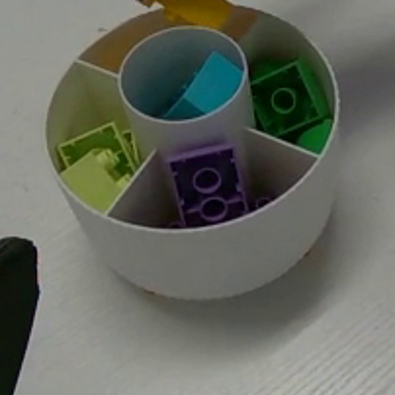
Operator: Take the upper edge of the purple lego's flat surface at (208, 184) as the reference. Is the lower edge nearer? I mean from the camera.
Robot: Nope
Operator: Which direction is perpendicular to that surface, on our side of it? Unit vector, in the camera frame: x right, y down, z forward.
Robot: x=0.00, y=0.45, z=-0.89
